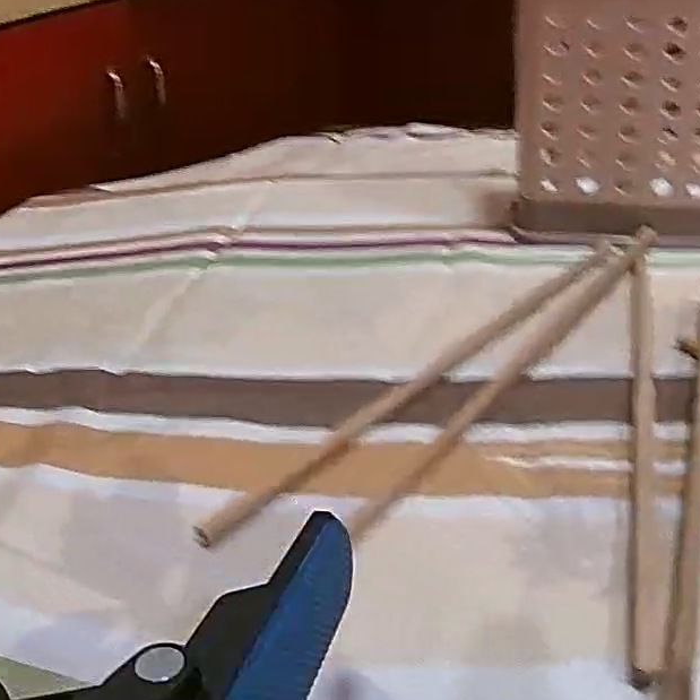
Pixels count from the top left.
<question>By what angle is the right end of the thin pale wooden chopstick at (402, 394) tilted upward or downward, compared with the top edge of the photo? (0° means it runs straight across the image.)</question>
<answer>36° upward</answer>
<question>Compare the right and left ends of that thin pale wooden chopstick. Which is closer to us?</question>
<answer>the left end</answer>
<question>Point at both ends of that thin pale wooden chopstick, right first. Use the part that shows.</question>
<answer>(610, 246) and (199, 545)</answer>
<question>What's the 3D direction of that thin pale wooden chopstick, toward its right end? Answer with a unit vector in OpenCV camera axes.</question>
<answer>(0.72, -0.44, 0.54)</answer>
